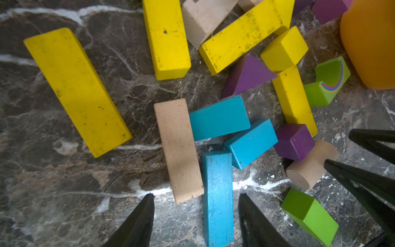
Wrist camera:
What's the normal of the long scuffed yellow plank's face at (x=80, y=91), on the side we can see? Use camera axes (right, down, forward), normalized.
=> (0.31, 0.01, -0.95)
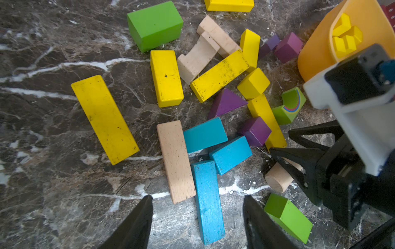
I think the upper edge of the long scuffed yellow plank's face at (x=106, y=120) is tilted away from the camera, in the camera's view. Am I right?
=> yes
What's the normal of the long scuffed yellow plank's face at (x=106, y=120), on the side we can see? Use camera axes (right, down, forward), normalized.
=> (0.33, -0.14, -0.93)
